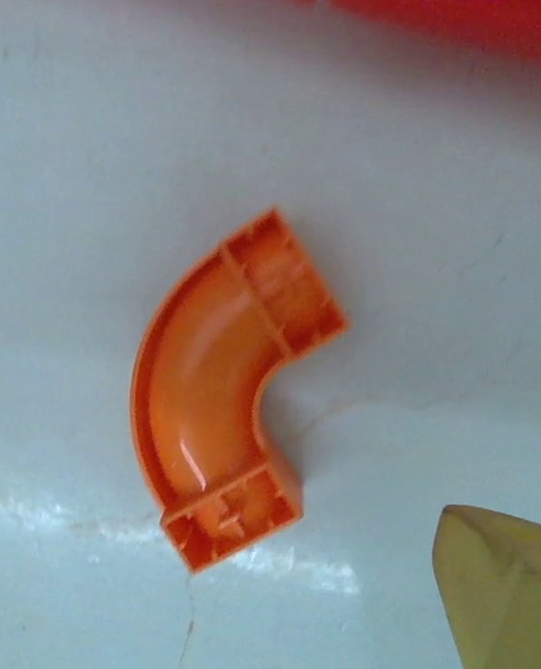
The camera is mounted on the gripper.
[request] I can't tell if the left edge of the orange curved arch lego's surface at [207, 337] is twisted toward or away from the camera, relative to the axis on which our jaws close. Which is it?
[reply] Away from the camera.
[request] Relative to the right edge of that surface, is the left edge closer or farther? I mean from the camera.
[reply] Farther.
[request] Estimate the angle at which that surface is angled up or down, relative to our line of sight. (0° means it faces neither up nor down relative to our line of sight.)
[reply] 8 degrees down.
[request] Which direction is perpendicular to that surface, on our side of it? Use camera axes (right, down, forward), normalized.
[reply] [-0.22, 0.12, -0.97]
